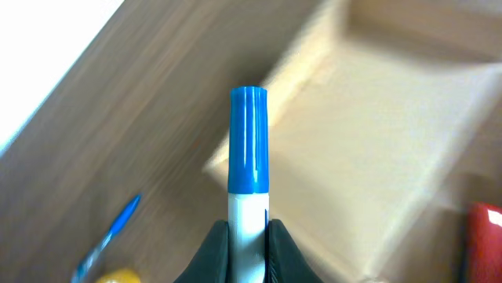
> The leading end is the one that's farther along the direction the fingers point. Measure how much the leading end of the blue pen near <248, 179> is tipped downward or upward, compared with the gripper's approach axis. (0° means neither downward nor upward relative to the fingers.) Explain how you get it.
Ends: upper <248, 86>; lower <248, 282>
Axis, lower to upper (right, down, forward): x=0.00, y=-0.98, z=0.19
Fingers: x=0.00, y=-0.44, z=0.90
Result: 53° up
